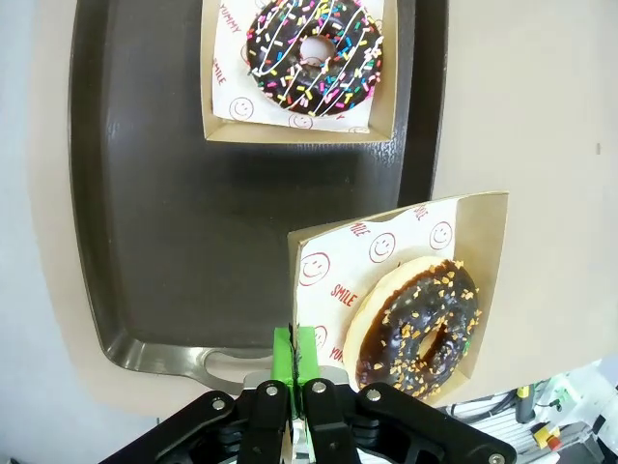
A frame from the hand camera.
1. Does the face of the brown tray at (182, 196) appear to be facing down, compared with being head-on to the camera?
yes
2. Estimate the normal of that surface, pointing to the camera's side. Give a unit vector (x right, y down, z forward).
[0.14, 0.32, -0.94]
